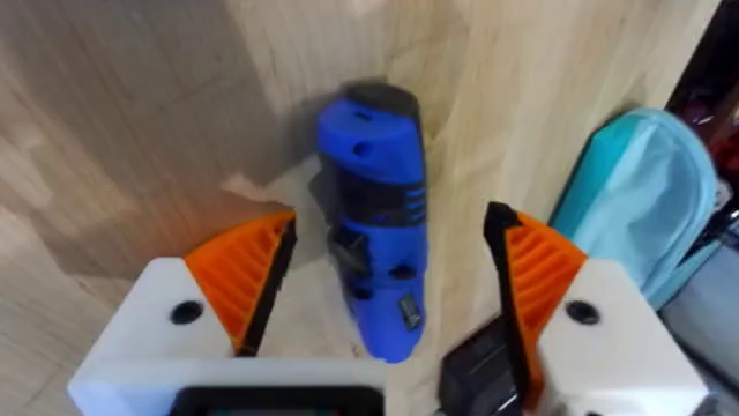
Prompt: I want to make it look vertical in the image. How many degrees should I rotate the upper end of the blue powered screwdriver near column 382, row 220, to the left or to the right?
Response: Turn it to the right by 4°.

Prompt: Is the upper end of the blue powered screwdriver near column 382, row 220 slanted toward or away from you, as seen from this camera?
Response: Toward me.

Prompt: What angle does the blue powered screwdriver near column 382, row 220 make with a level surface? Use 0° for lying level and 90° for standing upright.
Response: 5°.

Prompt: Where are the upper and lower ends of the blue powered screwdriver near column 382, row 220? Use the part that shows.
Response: column 373, row 82 and column 391, row 362

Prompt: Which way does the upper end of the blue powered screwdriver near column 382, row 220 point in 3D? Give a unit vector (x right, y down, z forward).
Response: x=-0.07, y=-0.73, z=-0.68

